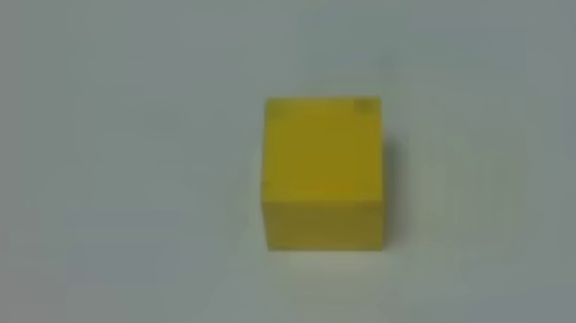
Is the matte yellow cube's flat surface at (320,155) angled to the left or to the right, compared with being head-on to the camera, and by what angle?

2° left.

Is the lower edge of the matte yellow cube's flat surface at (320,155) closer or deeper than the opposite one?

Closer.

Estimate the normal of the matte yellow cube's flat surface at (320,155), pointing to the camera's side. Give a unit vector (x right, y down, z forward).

[-0.06, -0.46, -0.88]

